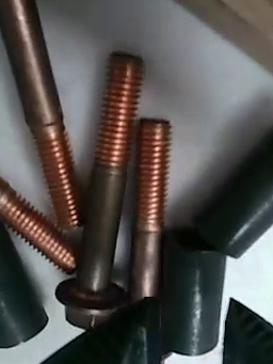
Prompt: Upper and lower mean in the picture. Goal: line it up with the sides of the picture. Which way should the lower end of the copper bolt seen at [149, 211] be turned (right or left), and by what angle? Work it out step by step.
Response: Ends: lower [143, 302]; upper [155, 119]
Result: turn it right by 4 degrees

